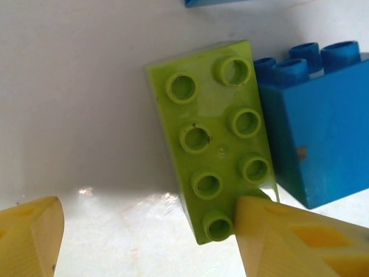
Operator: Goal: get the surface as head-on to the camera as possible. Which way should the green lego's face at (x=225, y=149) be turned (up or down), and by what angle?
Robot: turn it 21 deg up
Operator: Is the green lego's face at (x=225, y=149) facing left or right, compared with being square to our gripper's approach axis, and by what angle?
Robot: 5 deg right
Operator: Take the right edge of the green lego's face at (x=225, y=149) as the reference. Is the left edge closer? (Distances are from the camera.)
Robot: yes
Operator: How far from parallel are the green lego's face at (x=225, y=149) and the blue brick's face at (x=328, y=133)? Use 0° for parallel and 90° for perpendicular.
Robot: 2 deg
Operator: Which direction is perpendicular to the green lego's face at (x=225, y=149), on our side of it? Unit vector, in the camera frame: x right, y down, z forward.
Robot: [0.21, 0.31, -0.93]
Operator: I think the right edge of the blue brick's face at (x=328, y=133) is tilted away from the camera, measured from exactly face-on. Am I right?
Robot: yes
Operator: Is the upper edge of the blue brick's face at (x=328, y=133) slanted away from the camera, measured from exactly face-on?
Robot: no
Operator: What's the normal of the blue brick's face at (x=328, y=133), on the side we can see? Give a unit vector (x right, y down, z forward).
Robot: [0.18, 0.28, -0.94]
